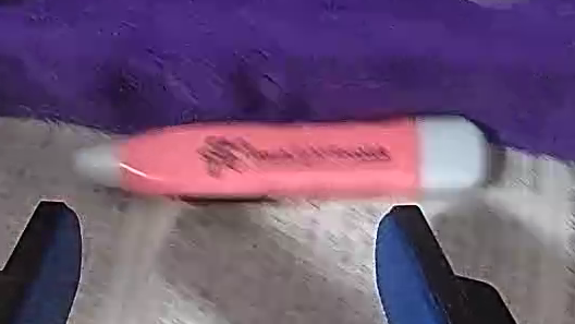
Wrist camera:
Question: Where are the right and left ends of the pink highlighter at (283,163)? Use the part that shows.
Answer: (490,155) and (75,163)

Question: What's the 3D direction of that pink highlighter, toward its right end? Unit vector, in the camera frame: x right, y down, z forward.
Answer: [0.99, -0.02, -0.15]

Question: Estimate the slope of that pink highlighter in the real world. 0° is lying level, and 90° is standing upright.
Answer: 2 degrees

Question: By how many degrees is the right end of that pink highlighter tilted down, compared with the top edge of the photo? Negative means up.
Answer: -1

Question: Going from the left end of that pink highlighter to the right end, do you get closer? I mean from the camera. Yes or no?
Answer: yes

